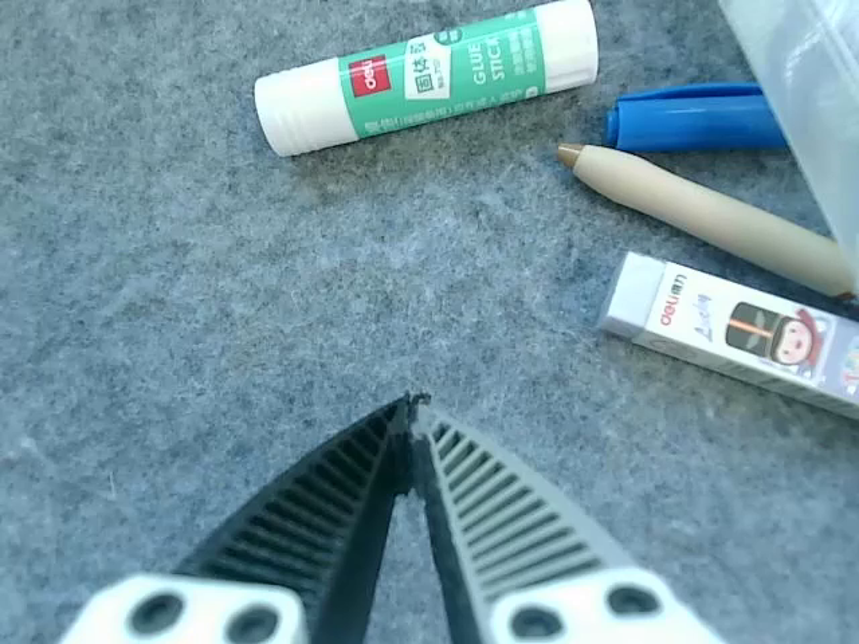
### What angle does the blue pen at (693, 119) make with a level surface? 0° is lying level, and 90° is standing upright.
2°.

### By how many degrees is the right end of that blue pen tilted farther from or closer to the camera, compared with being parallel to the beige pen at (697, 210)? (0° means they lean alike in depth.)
14° farther from the camera.

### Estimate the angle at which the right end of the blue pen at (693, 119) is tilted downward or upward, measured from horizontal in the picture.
3° upward.

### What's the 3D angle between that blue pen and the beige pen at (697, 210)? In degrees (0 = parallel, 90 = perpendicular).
29°.

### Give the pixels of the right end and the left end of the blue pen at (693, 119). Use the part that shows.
(789, 114) and (605, 124)

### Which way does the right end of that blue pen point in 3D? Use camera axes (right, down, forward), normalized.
[0.99, -0.01, -0.16]

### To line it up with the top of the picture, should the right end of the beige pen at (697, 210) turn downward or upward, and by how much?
Turn it 24° upward.

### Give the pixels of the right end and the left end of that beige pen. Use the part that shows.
(856, 283) and (558, 148)

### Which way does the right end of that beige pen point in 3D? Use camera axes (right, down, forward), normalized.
[0.86, 0.47, -0.21]

